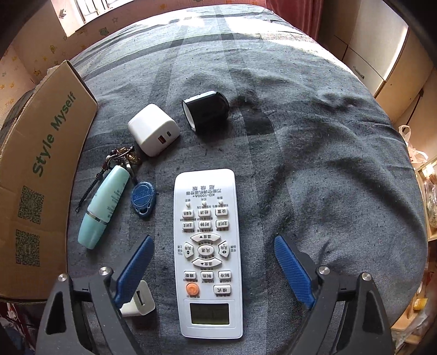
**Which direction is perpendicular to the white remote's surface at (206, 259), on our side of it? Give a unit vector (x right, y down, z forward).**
(-0.08, -0.38, -0.92)

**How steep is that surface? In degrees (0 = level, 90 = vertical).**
2 deg.

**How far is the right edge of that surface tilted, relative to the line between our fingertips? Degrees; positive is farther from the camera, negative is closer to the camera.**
-6

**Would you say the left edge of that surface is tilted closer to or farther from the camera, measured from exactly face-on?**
Farther.

